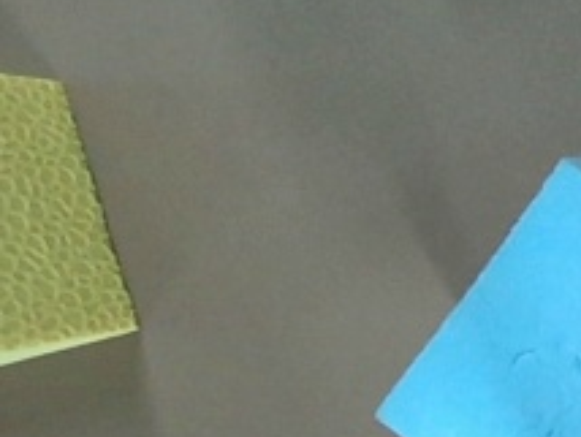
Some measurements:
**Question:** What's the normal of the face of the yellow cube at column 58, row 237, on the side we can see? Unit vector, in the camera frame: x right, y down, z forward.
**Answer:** (0.82, -0.25, -0.51)

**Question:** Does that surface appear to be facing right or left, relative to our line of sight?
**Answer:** Right

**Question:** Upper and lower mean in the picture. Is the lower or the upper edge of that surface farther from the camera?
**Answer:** Upper

